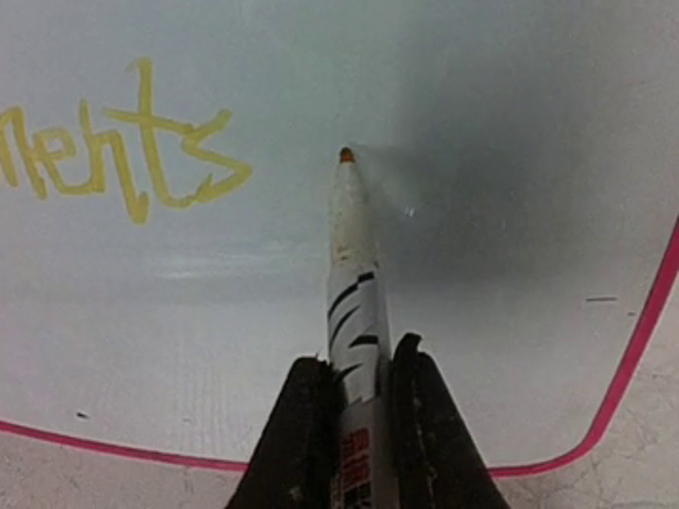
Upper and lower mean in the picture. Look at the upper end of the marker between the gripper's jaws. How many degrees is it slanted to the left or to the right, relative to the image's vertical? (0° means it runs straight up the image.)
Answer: 4 degrees to the left.
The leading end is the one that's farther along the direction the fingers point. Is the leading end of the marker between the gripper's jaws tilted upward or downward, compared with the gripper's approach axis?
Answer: Downward.
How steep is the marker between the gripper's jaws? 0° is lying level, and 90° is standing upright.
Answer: 34 degrees.
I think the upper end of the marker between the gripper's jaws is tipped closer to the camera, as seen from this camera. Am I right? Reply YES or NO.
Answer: NO
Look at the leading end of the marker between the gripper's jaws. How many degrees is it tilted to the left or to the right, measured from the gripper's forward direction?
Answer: 2 degrees to the left.
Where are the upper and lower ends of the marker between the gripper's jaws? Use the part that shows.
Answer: (x=345, y=148) and (x=368, y=508)
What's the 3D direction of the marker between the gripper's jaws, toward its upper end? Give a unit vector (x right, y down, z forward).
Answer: (-0.02, -0.57, 0.82)
